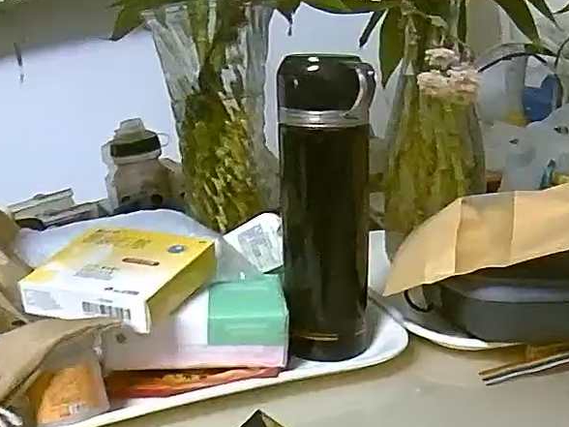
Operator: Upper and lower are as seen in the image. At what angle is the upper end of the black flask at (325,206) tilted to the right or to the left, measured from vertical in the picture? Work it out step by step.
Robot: Ends: upper (322,54); lower (326,360)
Result: 1° to the left
